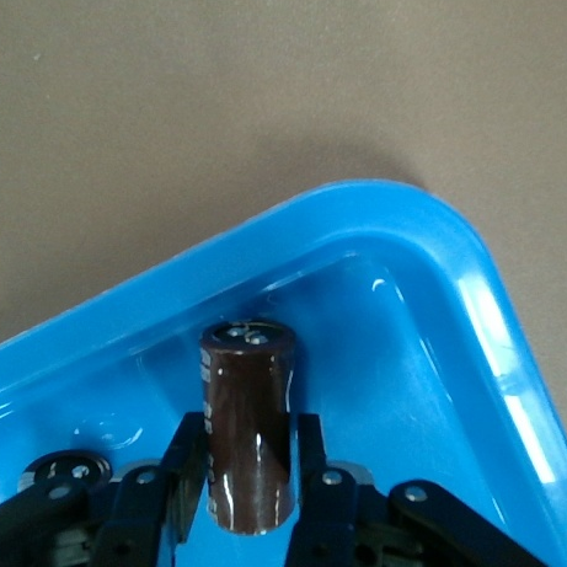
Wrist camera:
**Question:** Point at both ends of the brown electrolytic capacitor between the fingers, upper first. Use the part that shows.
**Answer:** [243, 321] and [248, 536]

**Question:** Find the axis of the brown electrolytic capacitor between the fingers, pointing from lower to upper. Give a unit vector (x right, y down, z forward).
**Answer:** [-0.01, -0.99, -0.17]

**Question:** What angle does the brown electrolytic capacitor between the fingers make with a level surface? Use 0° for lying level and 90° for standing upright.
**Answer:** 3 degrees

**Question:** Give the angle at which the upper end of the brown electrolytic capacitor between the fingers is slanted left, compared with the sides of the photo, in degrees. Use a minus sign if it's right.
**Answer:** 1

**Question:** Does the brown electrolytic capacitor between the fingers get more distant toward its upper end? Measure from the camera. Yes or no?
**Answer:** no

